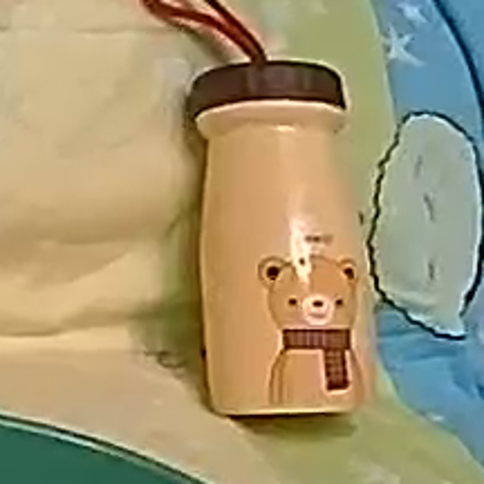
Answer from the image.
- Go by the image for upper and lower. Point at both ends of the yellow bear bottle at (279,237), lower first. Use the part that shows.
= (288,421) and (263,54)
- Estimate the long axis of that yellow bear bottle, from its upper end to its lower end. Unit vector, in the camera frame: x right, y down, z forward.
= x=0.04, y=0.98, z=-0.22
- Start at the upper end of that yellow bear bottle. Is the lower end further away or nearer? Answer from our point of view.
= nearer
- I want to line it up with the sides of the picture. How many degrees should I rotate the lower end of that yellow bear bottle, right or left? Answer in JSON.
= {"turn": "left", "degrees": 4}
